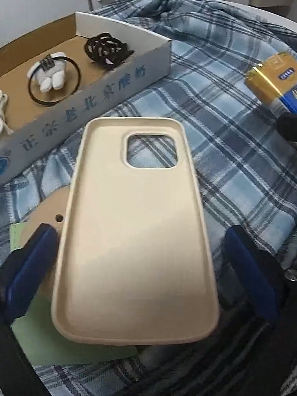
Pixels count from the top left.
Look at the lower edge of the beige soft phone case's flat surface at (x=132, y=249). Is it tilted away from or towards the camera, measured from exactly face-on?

Towards

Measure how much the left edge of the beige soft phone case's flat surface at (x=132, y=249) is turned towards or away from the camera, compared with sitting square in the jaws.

3° towards

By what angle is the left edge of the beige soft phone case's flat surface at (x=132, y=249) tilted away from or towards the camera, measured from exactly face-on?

2° towards

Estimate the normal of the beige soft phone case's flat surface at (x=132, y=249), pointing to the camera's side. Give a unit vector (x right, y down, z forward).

(0.09, -0.57, -0.81)

